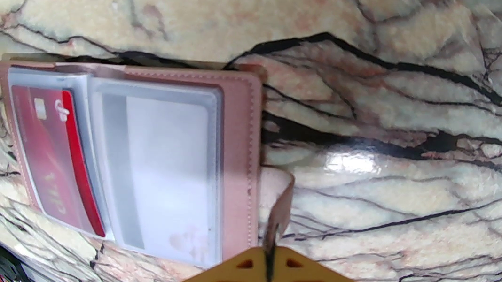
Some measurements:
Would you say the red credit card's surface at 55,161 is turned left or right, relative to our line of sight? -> left
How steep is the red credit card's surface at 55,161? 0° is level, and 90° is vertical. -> 2°
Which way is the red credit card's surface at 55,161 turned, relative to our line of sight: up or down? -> down
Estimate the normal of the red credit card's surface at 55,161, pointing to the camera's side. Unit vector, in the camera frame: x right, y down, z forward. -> x=-0.18, y=0.40, z=-0.90
